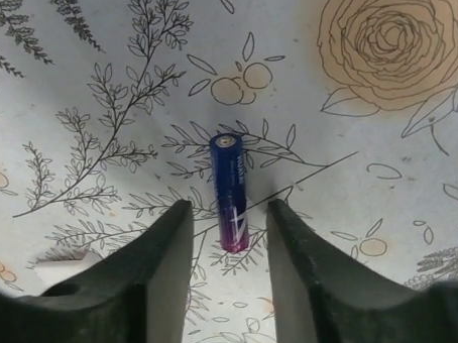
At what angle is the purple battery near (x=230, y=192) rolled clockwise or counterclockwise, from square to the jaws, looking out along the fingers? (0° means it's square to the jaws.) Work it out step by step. Ends: upper (x=226, y=133); lower (x=235, y=252)
Axis, lower to upper (right, down, forward): x=-0.06, y=-0.82, z=-0.56
Fingers: x=0.01, y=-0.79, z=0.61
Result: Counterclockwise by 3 degrees
